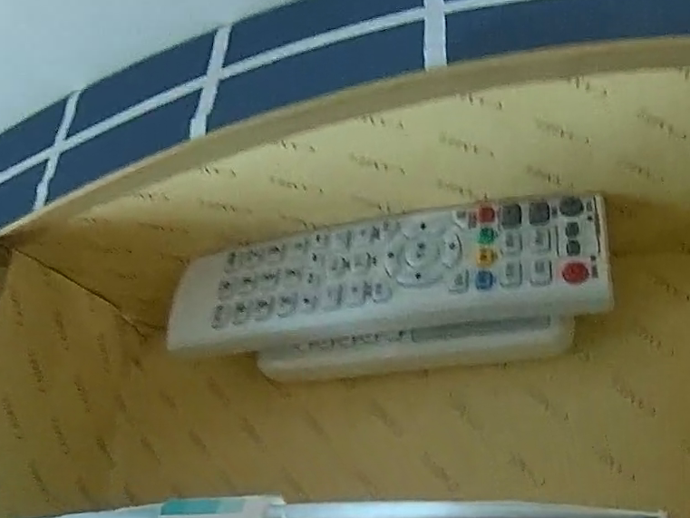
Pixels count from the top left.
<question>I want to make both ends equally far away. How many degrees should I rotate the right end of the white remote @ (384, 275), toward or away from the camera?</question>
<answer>Turn it 21 deg away from the camera.</answer>
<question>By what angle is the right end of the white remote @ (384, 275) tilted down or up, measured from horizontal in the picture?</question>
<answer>9 deg up.</answer>
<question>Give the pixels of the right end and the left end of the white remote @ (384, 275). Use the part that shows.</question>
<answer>(608, 247) and (163, 321)</answer>
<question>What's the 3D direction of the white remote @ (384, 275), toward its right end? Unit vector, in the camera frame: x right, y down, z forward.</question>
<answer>x=0.91, y=-0.17, z=-0.37</answer>
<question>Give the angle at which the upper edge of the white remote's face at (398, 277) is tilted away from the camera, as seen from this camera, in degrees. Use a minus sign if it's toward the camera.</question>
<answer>31</answer>
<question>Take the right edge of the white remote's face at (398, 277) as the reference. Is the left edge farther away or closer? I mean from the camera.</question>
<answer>Farther away.</answer>
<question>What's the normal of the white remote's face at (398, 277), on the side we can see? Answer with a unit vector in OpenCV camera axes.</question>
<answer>x=-0.40, y=-0.50, z=-0.77</answer>
